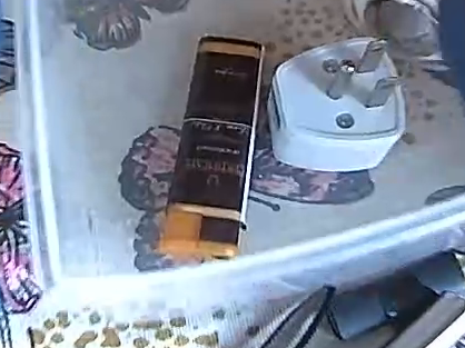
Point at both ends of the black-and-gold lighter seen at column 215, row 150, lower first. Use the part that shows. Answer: column 197, row 261 and column 233, row 38
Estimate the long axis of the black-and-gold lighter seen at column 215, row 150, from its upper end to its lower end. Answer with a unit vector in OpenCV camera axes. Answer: (-0.13, 0.93, -0.35)
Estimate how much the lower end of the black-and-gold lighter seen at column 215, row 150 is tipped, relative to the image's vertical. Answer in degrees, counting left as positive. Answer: 9
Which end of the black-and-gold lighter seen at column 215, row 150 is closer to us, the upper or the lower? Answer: The lower end
